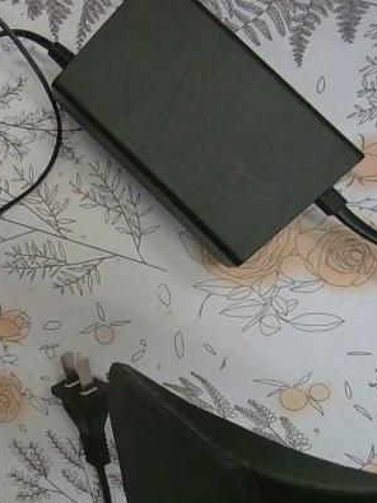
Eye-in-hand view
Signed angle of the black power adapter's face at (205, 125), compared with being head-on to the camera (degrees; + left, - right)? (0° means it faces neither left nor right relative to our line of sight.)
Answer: -9
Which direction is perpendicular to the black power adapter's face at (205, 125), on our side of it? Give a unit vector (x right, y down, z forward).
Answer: [0.13, 0.02, -0.99]
